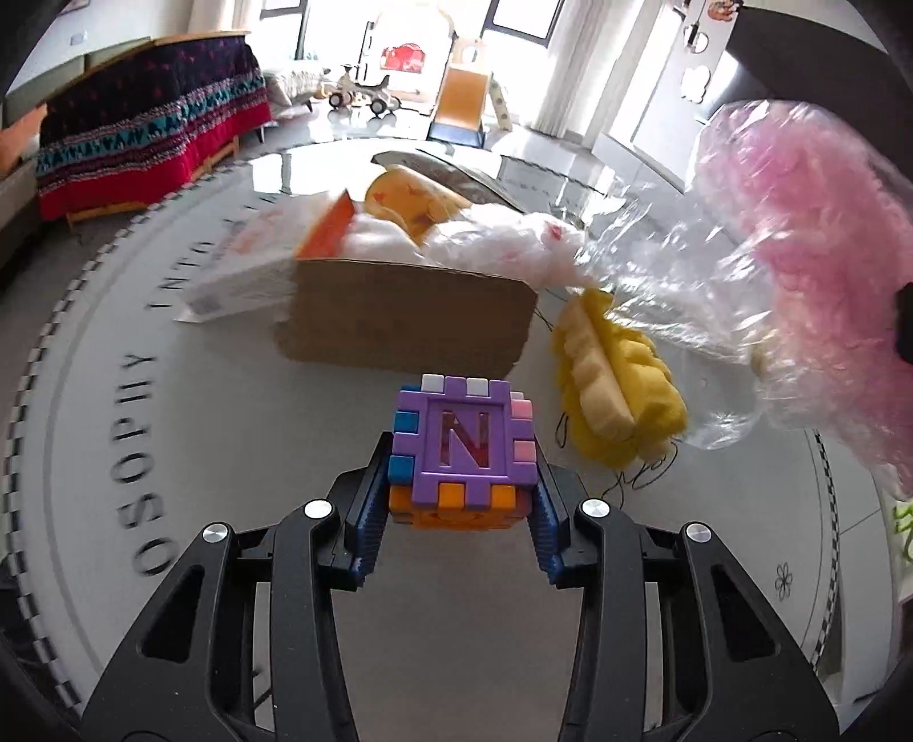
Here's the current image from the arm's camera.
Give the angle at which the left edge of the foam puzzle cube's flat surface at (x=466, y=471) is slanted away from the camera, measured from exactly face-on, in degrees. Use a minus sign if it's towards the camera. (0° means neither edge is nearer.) -7
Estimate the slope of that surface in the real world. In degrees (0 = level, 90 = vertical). 11°
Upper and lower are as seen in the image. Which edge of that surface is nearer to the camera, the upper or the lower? Lower
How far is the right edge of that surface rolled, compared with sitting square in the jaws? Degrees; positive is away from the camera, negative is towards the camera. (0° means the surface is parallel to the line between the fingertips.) 4
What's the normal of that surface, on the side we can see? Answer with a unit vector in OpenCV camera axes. x=0.09, y=-0.53, z=-0.84
